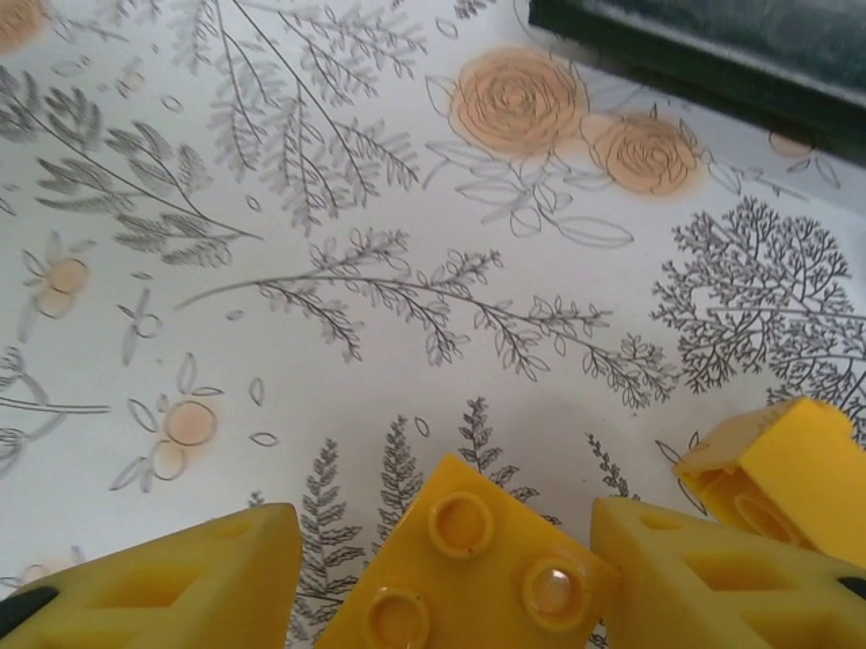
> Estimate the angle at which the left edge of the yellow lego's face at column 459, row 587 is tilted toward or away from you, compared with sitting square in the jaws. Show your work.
Normal (right, down, forward): (-0.15, -0.35, -0.93)
Line between the fingertips: (1.00, -0.02, -0.01)
Result: 8° away from me.
